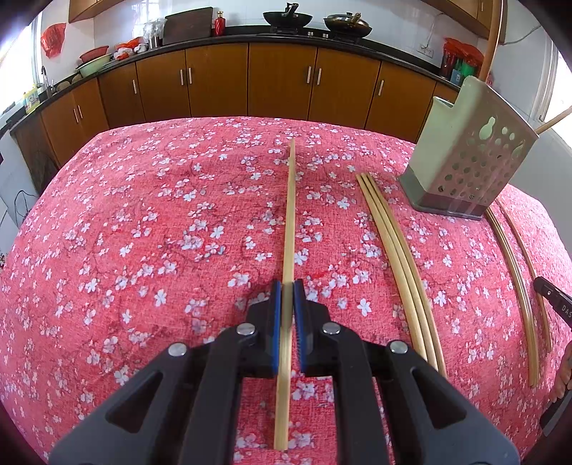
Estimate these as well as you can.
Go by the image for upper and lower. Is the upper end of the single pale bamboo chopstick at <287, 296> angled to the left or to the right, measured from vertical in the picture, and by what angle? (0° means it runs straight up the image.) 2° right
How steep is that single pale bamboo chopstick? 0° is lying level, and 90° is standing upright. 0°
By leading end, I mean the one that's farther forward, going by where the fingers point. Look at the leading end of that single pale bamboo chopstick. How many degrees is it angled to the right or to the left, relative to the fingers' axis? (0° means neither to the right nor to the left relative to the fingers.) 3° right
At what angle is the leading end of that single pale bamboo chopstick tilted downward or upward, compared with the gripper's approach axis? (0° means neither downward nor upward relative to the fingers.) 37° up
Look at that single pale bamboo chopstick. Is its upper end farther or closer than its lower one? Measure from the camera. farther
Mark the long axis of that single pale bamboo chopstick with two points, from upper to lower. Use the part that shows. <292, 138> and <280, 450>
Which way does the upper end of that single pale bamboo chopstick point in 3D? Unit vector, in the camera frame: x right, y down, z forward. (0.04, -0.78, 0.62)
